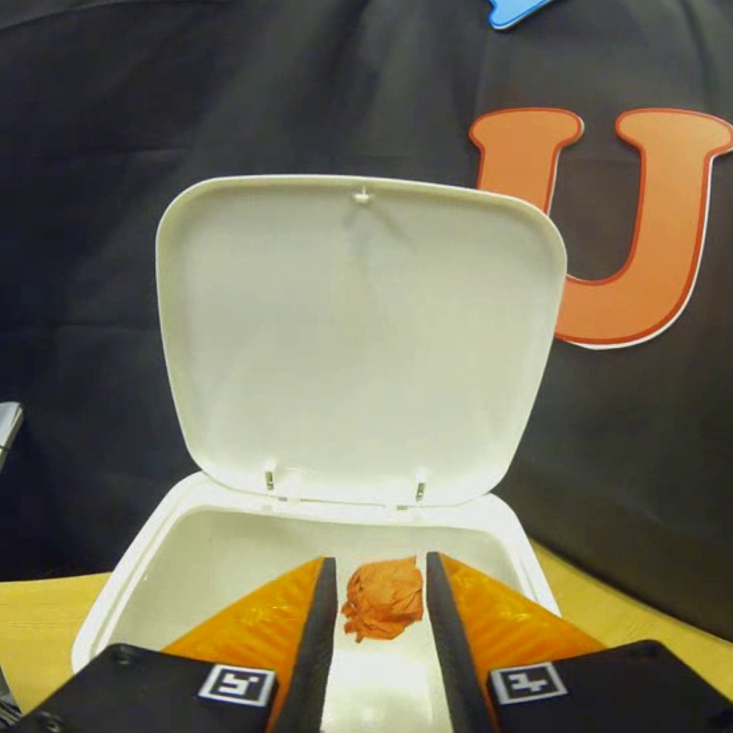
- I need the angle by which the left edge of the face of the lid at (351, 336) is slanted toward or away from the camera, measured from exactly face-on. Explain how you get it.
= Normal (right, down, forward): (-0.05, 0.42, -0.91)
Result: 5 degrees away.
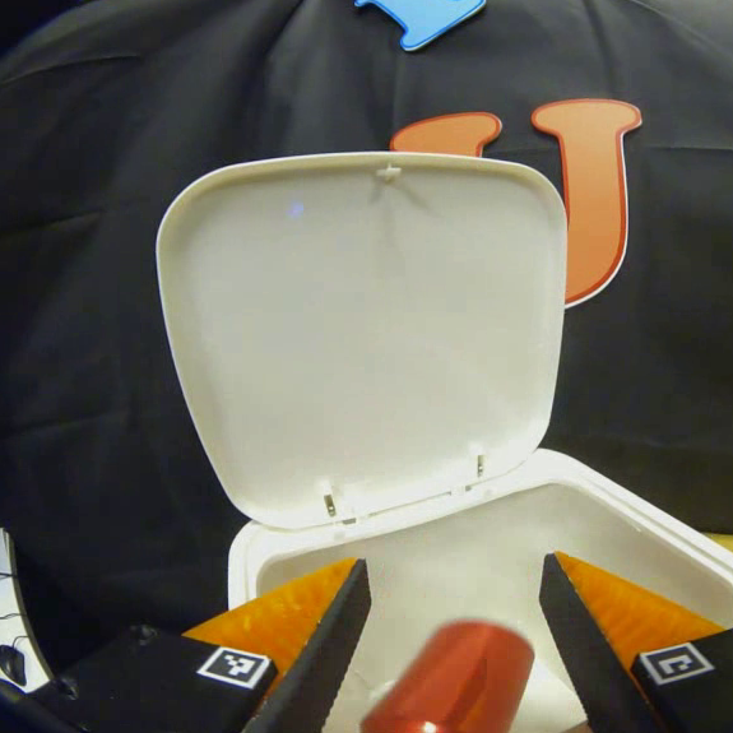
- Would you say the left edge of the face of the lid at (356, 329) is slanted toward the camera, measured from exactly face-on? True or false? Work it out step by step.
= Normal (right, down, forward): (0.29, 0.27, -0.92)
Result: True.
